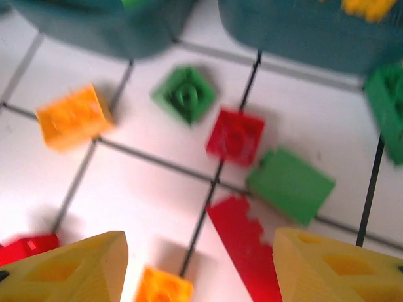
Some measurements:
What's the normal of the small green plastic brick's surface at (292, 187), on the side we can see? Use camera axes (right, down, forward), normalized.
x=-0.09, y=-0.24, z=-0.97
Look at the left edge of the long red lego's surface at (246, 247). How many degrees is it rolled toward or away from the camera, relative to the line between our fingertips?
away by 6°
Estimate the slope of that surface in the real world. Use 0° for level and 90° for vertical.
0°
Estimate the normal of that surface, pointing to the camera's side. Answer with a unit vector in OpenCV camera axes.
x=-0.09, y=-0.25, z=-0.97
